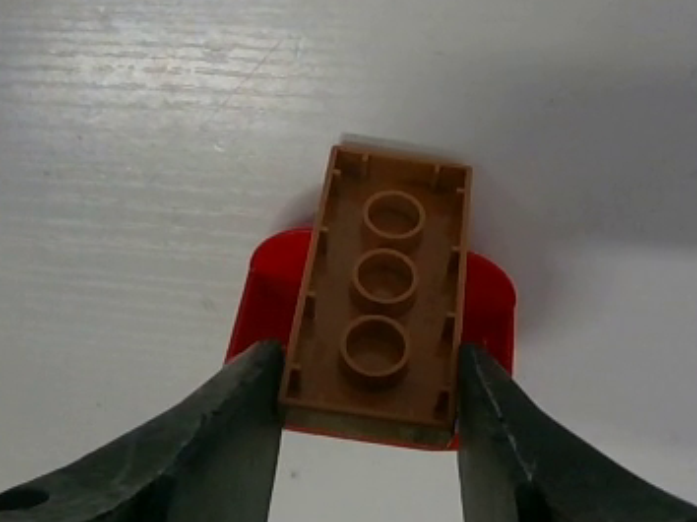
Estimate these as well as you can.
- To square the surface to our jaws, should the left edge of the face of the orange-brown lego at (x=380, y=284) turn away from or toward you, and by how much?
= Turn it 6 degrees away from me
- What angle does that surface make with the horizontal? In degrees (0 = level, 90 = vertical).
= 64 degrees
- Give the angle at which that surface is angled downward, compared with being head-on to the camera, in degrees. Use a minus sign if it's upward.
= -31
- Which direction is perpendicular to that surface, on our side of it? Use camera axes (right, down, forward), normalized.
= [0.03, -0.54, -0.84]
